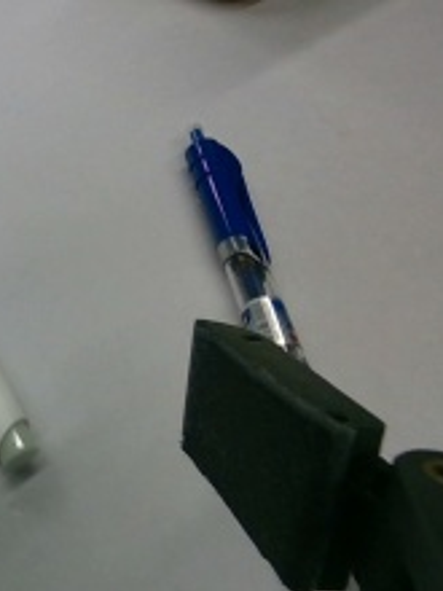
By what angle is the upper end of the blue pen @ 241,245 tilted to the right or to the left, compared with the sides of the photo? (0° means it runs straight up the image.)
Left by 19°.

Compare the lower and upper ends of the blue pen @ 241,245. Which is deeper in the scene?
Upper.

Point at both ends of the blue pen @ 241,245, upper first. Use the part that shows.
200,127 and 283,364

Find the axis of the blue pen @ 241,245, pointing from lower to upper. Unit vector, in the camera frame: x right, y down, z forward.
x=-0.24, y=-0.81, z=0.54

